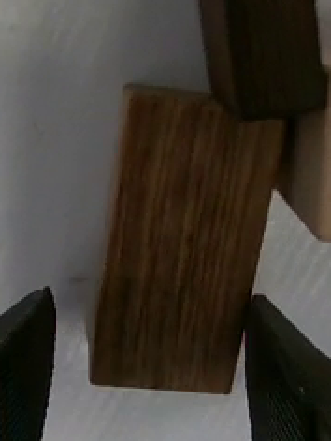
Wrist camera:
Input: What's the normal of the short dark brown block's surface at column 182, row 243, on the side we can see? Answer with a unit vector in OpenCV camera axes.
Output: x=0.10, y=0.28, z=-0.95
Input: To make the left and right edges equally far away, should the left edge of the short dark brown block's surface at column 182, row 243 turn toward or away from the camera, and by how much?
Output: Turn it 7 degrees away from the camera
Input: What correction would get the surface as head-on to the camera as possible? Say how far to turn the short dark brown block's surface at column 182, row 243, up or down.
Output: Turn it 18 degrees up
